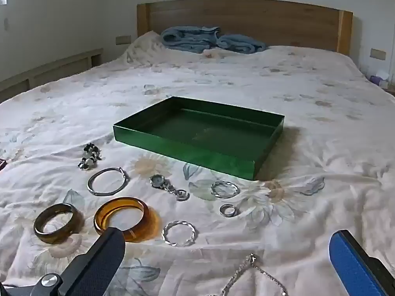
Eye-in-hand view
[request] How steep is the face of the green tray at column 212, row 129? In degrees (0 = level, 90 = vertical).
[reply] 1 degree.
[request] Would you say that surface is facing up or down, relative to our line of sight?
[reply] Up.
